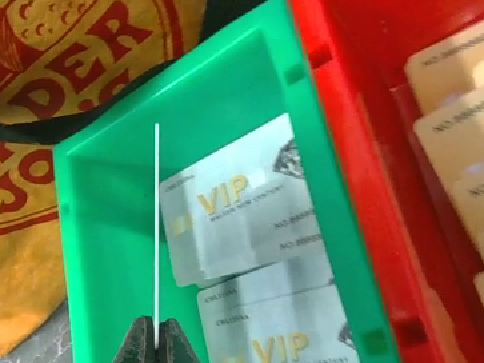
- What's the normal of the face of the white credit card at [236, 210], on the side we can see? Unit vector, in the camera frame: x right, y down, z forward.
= (-0.50, -0.25, -0.83)
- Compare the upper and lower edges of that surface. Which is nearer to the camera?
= Lower
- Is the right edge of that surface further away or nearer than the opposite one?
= Nearer
